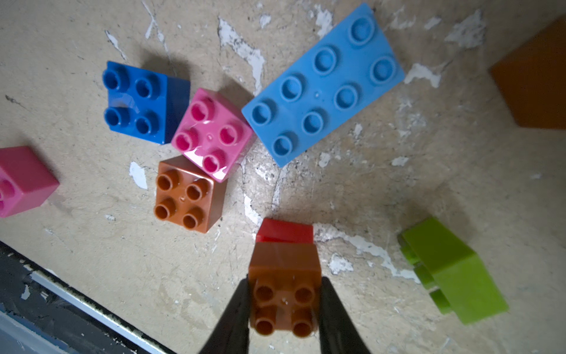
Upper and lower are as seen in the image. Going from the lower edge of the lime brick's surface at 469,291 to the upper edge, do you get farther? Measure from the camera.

No.

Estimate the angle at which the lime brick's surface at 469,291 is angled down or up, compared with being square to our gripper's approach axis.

Up by 10 degrees.

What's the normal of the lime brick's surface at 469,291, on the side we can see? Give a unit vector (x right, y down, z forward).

[-0.15, 0.28, -0.95]

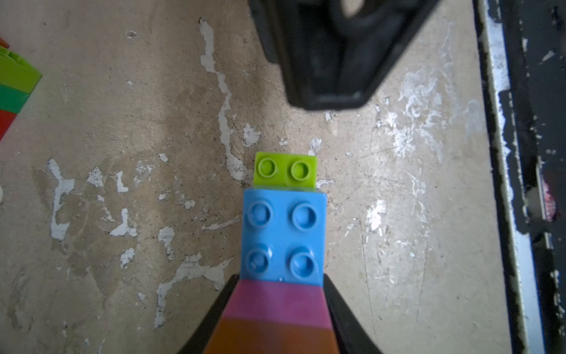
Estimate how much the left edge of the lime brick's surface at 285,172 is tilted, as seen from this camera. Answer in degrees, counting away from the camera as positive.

2

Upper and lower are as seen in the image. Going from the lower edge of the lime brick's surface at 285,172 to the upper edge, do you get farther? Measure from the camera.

Yes.

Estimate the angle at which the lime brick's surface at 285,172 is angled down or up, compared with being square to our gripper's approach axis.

Up by 36 degrees.

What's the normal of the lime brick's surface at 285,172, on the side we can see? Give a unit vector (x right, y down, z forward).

[-0.04, -0.15, -0.99]

